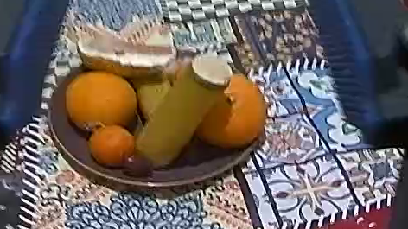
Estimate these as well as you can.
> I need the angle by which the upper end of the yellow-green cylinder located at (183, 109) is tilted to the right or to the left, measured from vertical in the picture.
To the right by 36 degrees.
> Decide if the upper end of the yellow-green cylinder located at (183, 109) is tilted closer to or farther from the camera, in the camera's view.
Closer to the camera.
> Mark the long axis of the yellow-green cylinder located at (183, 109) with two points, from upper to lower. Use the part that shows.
(220, 57) and (145, 161)
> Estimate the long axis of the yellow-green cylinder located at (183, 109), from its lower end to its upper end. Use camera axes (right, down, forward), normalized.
(0.48, -0.70, -0.53)
